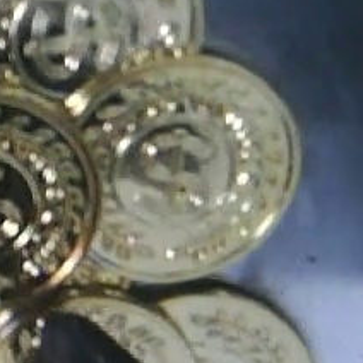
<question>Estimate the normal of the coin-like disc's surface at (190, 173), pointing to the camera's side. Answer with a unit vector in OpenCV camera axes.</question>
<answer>(0.32, 0.36, -0.88)</answer>
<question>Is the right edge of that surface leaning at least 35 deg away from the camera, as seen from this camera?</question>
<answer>No</answer>
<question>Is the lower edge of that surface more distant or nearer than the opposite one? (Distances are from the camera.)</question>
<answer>More distant</answer>
